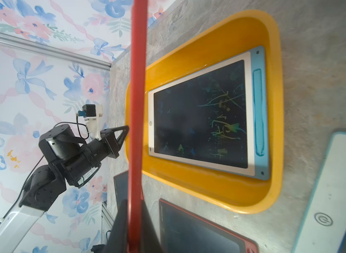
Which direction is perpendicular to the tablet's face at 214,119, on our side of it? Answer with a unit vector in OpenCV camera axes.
x=-0.69, y=-0.02, z=-0.72
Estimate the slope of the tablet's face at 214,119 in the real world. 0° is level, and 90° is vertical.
1 degree.
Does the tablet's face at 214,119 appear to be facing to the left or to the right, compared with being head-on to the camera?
Left.
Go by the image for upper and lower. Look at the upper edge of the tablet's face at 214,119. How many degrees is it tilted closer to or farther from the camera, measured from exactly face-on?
3 degrees farther.
